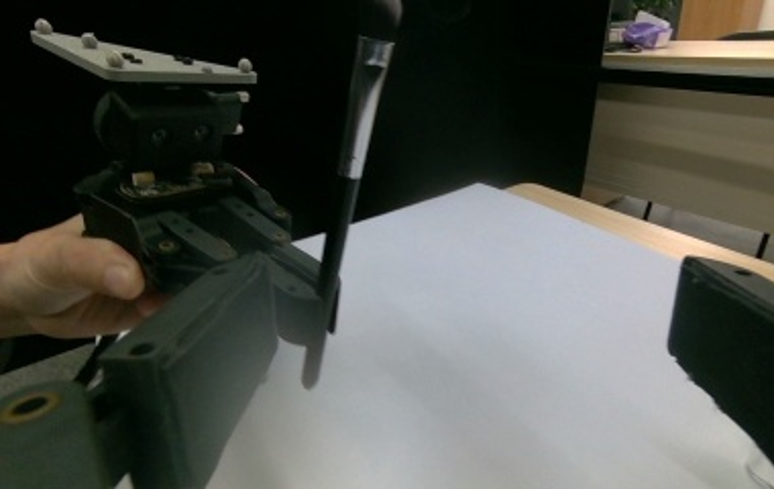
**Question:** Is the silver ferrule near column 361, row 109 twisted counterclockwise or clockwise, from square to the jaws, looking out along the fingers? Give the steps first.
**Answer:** Ends: lower column 348, row 177; upper column 376, row 37
Axis, upper to lower (right, down, forward): (-0.22, 0.86, 0.46)
Fingers: (0.09, -0.31, 0.95)
Result: CW

